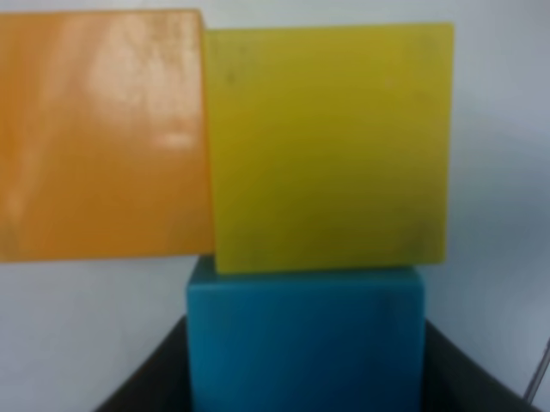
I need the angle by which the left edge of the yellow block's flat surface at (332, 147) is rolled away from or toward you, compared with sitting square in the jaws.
Toward me by 4°
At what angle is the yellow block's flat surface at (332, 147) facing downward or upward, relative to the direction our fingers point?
Upward by 8°
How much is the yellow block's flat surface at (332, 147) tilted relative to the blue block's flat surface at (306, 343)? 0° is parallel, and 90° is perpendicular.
2°
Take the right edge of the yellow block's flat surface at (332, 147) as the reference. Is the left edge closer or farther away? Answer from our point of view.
Closer
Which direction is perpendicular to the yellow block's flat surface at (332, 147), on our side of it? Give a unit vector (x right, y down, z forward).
(0.08, 0.24, -0.97)
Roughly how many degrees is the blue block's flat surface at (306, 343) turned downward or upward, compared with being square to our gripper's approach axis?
Upward by 8°
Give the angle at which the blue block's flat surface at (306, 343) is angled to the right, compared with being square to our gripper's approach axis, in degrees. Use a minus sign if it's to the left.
3
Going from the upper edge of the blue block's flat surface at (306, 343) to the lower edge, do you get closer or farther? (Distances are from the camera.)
Farther
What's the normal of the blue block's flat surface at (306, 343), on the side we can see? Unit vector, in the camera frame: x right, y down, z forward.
(0.05, 0.25, -0.97)
